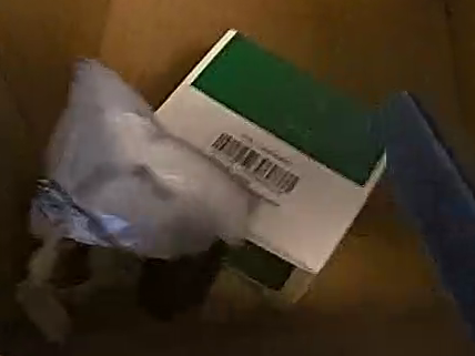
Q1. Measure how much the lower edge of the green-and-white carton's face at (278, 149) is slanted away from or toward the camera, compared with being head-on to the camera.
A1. Toward by 26°

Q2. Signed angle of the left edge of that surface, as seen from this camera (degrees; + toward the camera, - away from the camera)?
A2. 7

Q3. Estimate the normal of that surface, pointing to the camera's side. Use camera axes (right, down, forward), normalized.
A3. (0.07, -0.39, -0.92)

